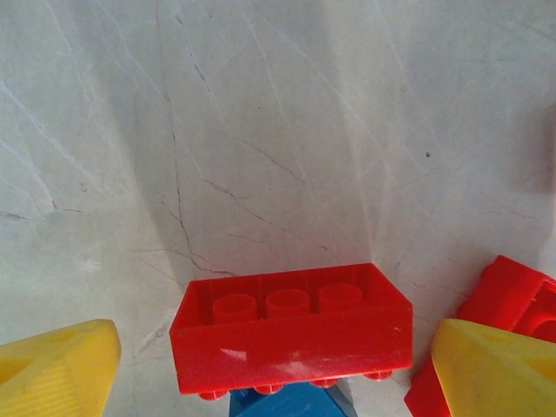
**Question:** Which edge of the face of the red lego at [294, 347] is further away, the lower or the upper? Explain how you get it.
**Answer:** Normal (right, down, forward): x=0.08, y=0.13, z=-0.99
Result: lower

